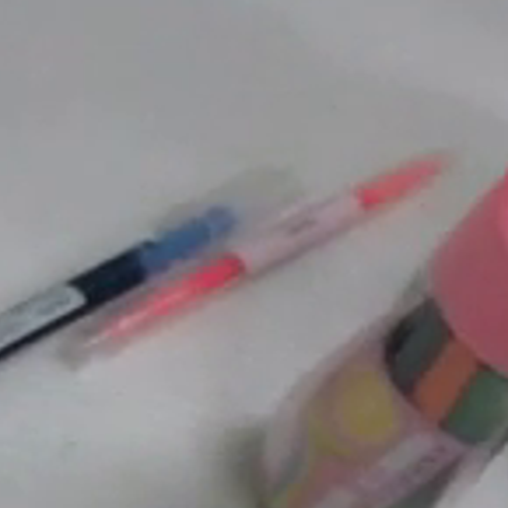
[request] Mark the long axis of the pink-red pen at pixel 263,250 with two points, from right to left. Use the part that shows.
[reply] 442,158 and 69,350
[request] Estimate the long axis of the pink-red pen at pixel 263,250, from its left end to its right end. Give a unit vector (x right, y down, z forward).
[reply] (0.68, -0.37, 0.63)
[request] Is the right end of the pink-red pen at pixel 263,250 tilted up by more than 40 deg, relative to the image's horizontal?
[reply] no
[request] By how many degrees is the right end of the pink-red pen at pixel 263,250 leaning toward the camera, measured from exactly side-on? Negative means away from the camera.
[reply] -41
